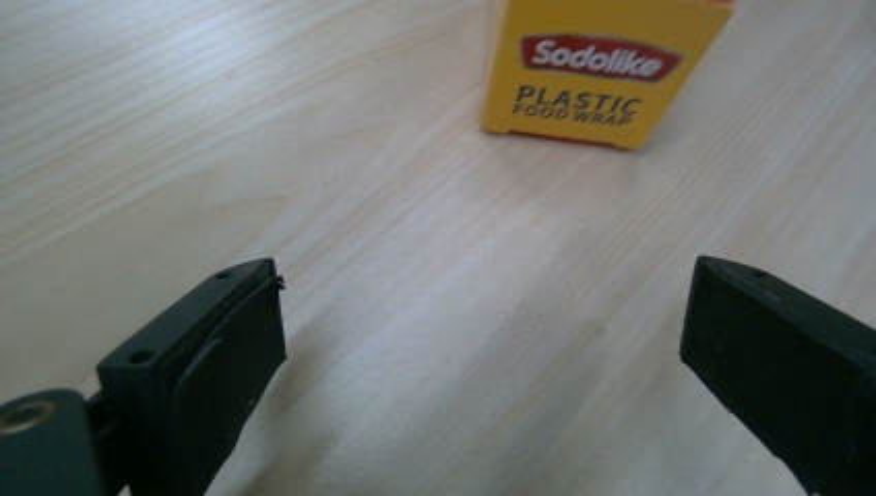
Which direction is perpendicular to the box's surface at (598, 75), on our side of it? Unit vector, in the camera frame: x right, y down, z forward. (-0.11, 0.86, -0.50)
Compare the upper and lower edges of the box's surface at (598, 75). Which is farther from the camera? lower
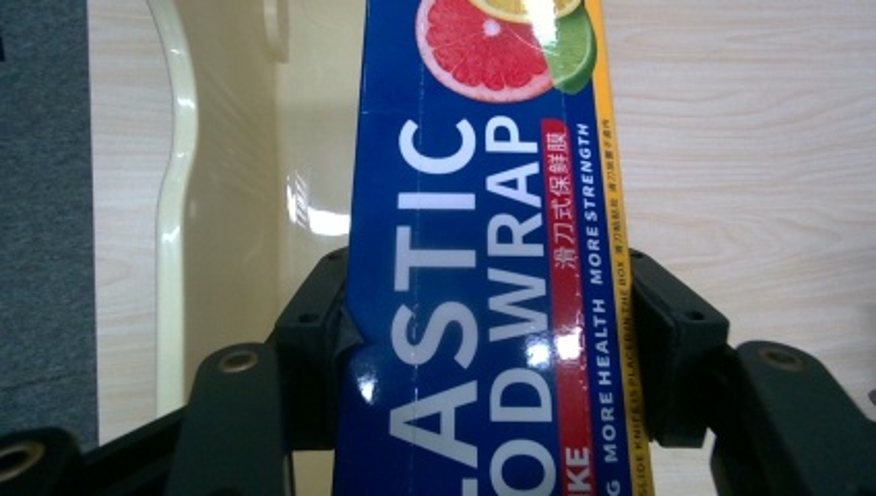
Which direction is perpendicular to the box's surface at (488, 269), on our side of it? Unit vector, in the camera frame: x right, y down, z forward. (0.02, -0.27, -0.96)
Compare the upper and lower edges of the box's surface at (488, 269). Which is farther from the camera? upper
